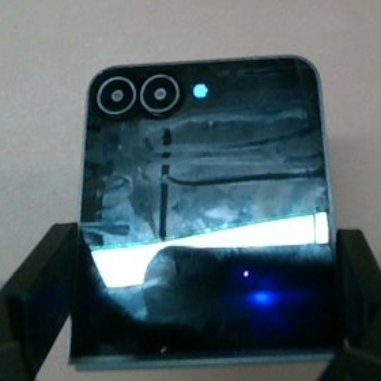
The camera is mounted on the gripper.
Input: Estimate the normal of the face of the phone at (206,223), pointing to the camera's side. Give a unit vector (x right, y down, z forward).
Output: x=-0.17, y=-0.12, z=-0.98
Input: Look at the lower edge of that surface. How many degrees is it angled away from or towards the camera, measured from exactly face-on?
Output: 4 degrees towards
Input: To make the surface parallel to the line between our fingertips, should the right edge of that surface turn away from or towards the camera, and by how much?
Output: Turn it 4 degrees away from the camera
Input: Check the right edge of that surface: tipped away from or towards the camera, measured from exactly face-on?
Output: Towards
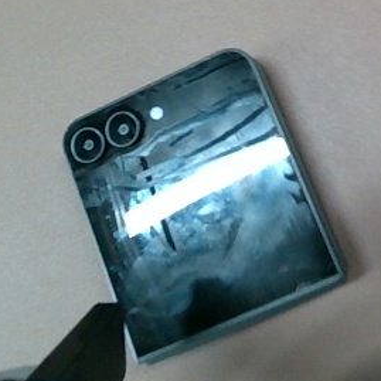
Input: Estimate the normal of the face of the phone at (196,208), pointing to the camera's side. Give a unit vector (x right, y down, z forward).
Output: x=-0.37, y=0.03, z=-0.93
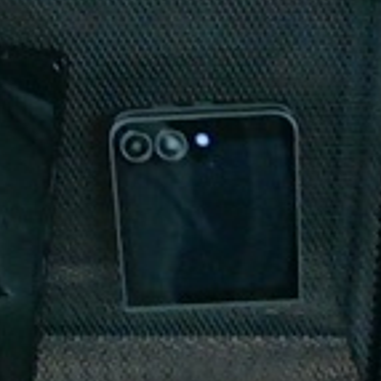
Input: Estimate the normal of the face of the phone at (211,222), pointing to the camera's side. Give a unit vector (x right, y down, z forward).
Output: x=0.04, y=0.41, z=-0.91
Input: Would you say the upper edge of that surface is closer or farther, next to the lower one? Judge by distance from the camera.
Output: Closer
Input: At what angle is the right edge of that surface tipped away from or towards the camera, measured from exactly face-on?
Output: 4 degrees away
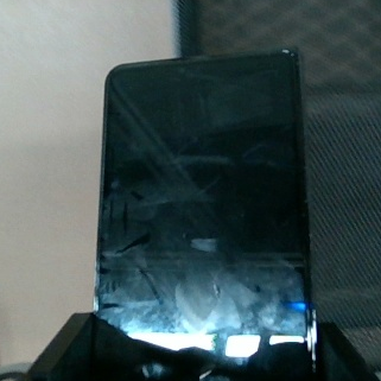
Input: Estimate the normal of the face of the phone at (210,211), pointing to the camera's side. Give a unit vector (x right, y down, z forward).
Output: x=-0.24, y=-0.17, z=-0.96
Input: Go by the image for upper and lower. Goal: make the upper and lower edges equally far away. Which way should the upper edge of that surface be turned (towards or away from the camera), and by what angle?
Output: Turn it 7 degrees towards the camera
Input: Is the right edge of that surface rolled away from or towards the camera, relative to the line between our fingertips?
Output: Towards
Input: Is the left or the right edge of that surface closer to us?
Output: Right
